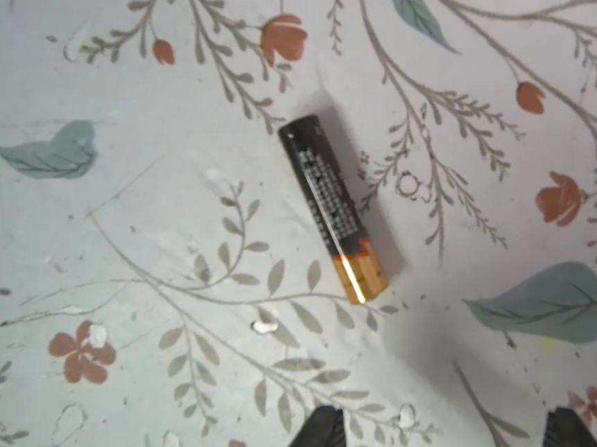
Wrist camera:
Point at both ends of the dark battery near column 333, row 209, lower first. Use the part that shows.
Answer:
column 372, row 297 and column 295, row 120
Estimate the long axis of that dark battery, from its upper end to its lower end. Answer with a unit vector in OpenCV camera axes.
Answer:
x=0.42, y=0.91, z=0.03
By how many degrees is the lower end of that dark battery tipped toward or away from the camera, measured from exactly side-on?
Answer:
2 degrees away from the camera
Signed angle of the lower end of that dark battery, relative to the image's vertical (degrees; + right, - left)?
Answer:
24
